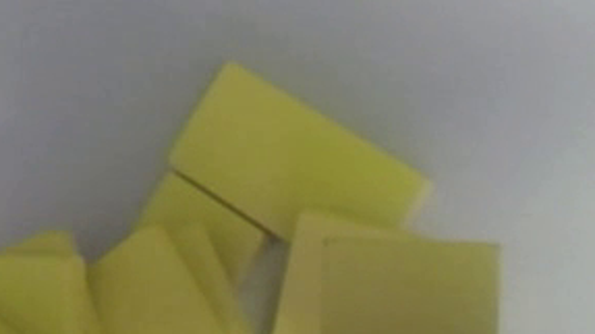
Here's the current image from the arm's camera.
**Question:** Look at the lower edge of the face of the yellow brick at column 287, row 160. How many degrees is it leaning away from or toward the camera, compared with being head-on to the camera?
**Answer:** 9 degrees toward the camera

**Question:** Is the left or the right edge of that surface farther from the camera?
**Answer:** the left edge

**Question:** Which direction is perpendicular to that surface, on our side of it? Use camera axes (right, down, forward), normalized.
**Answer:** (-0.21, -0.14, -0.97)

